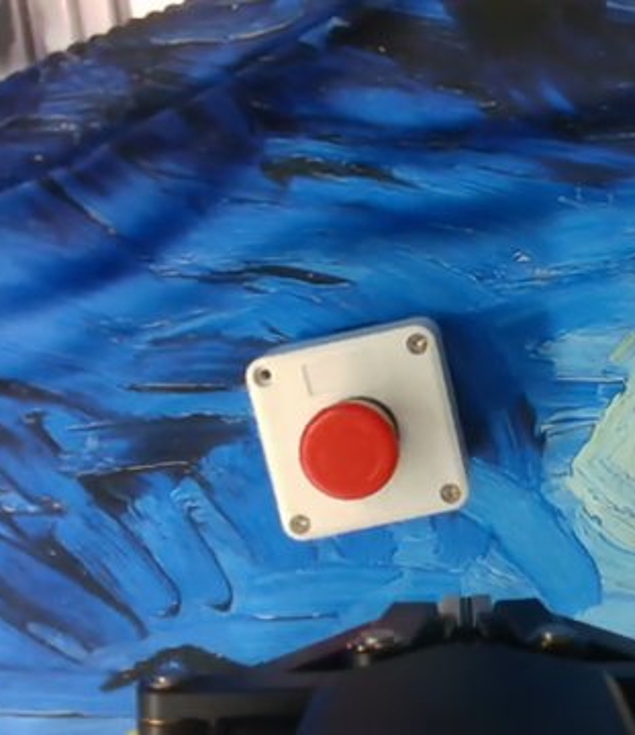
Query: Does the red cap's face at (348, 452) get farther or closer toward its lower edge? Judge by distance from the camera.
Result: farther
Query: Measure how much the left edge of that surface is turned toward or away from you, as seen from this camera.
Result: 6° away
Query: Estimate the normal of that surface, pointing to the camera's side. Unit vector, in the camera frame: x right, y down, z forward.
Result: (-0.14, 0.13, -0.98)
